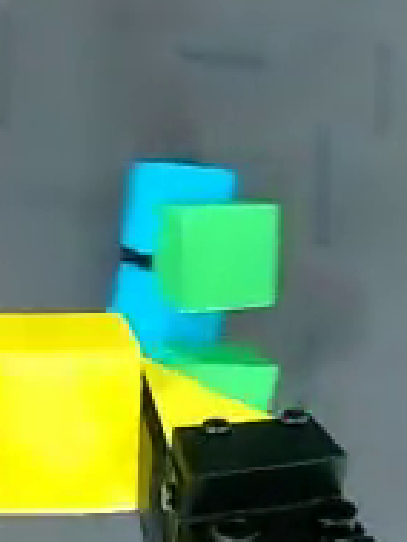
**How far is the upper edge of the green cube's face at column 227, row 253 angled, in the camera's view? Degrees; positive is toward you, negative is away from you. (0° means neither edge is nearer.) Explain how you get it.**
Normal (right, down, forward): (0.34, 0.17, -0.93)
Result: 9

